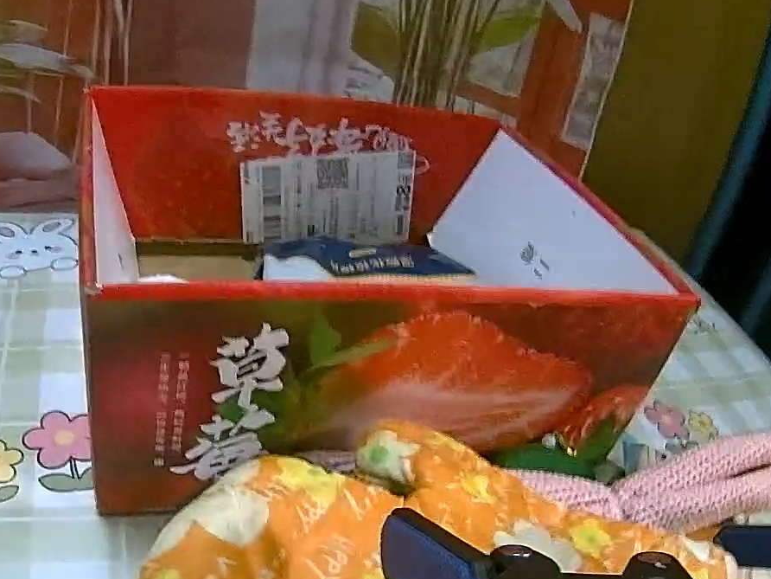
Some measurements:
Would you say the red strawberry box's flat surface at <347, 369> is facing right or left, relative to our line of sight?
right

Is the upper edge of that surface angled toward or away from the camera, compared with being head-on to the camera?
toward

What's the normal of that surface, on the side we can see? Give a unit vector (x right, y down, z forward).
(0.35, 0.56, -0.75)

